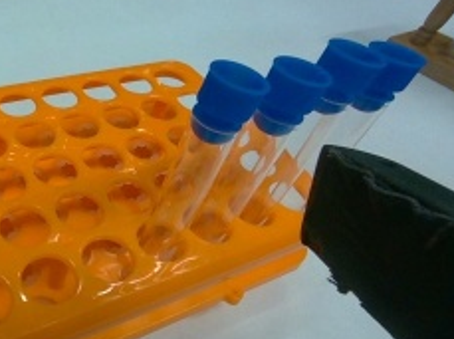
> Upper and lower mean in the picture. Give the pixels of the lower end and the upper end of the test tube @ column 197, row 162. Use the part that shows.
column 151, row 255 and column 245, row 66
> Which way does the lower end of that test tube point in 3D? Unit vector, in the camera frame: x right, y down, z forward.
(-0.35, 0.64, 0.69)
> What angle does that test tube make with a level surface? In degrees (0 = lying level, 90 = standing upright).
85 degrees.
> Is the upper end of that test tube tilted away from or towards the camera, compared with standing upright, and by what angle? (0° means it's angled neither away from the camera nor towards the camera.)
Towards the camera by 4 degrees.
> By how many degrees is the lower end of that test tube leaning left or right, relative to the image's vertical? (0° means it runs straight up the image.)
Left by 26 degrees.
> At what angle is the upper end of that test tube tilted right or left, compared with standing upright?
Right by 1 degree.
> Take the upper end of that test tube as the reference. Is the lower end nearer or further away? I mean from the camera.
Further away.
